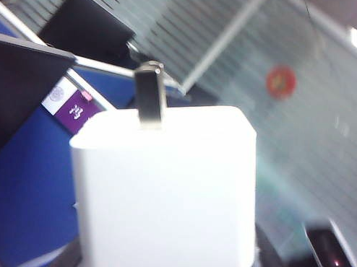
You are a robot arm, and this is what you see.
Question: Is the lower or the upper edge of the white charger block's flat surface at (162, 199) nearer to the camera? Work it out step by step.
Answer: Normal (right, down, forward): [-0.06, 0.29, -0.96]
Result: The upper edge.

